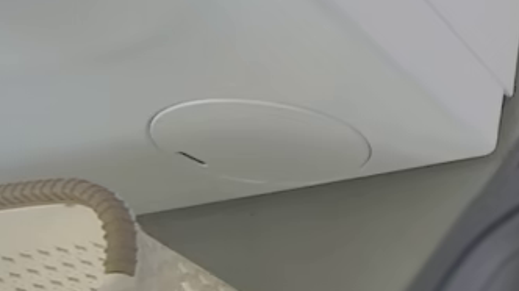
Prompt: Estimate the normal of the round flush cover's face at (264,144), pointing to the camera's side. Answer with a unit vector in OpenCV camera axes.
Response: x=-0.20, y=0.89, z=-0.41

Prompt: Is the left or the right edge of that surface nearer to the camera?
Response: Right

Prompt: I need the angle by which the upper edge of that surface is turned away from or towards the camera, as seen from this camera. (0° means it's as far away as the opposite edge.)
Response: 65° towards

